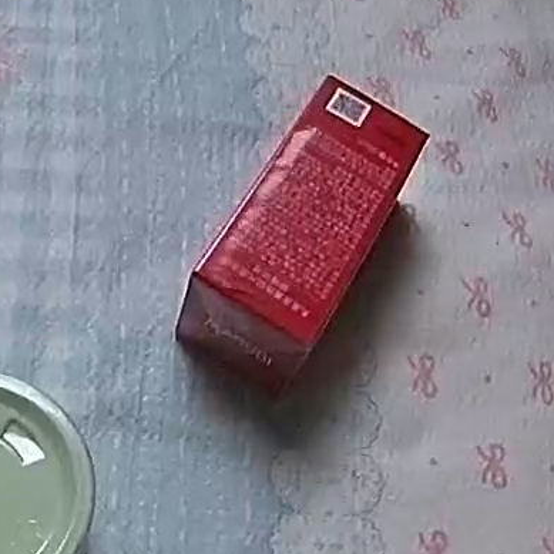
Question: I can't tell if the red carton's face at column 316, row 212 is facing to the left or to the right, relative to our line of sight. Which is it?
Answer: Right

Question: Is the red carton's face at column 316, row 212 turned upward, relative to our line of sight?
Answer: Yep

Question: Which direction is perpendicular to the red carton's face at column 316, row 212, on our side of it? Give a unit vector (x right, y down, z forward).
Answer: (0.25, -0.46, -0.85)

